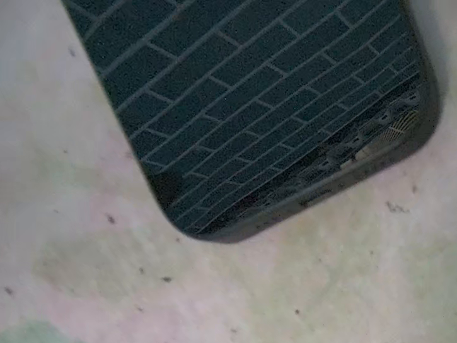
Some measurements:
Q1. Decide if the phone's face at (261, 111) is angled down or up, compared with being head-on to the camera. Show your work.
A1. Normal (right, down, forward): (-0.65, -0.18, -0.74)
Result: up

